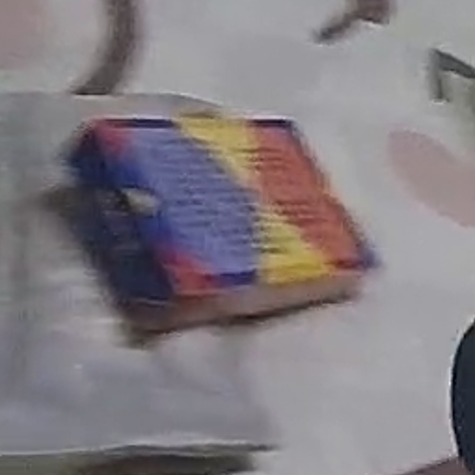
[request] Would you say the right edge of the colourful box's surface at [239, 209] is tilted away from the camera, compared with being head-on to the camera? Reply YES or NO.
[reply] YES
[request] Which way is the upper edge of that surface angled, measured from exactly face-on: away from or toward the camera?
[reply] away
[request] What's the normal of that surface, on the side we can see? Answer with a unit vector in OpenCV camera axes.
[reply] x=0.59, y=-0.57, z=-0.57
